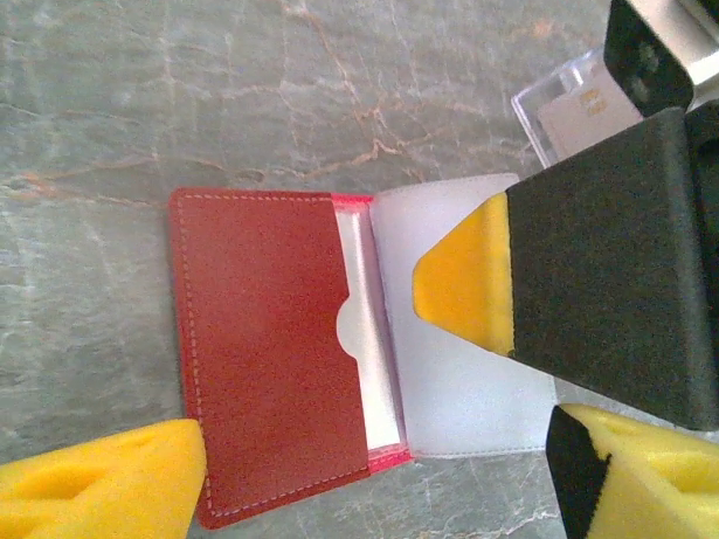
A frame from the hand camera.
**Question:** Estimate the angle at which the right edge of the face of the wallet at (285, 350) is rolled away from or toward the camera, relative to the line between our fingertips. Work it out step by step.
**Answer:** Normal (right, down, forward): [0.45, -0.20, -0.87]
Line between the fingertips: [1.00, -0.02, -0.05]
Result: 30° away

